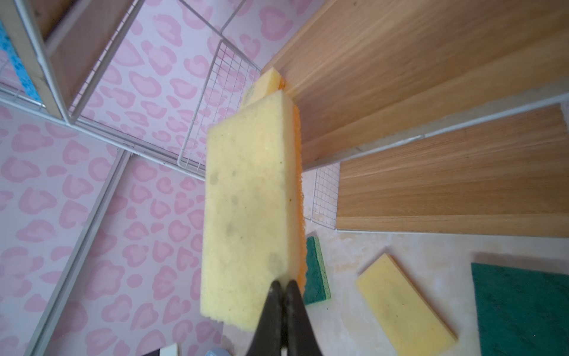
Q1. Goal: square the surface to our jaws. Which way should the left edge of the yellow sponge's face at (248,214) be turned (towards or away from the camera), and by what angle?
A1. turn it towards the camera by 37 deg

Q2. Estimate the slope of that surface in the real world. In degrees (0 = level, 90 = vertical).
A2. 19 deg

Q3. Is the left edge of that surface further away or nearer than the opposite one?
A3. further away

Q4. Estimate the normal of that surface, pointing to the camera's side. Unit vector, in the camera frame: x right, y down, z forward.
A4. (-0.59, -0.17, -0.79)

